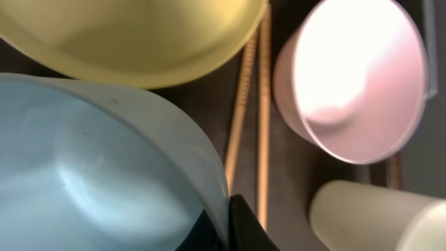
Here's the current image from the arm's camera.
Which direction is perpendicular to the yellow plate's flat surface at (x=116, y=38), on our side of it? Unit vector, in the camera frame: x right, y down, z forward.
x=0.30, y=0.03, z=-0.95

